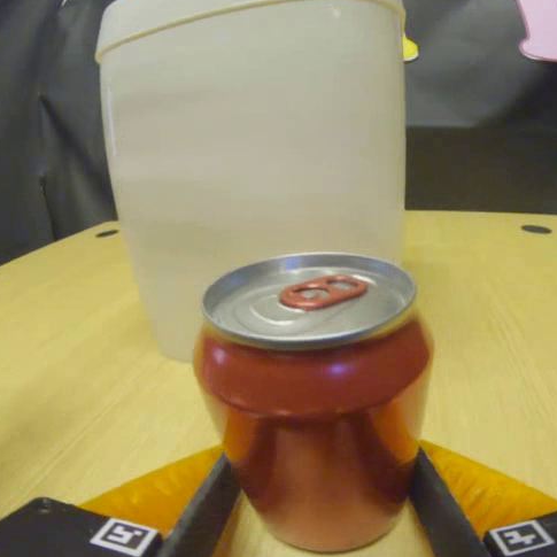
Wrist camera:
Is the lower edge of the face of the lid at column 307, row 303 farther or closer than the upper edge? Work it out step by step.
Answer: Normal (right, down, forward): (-0.13, -0.90, -0.42)
Result: Closer
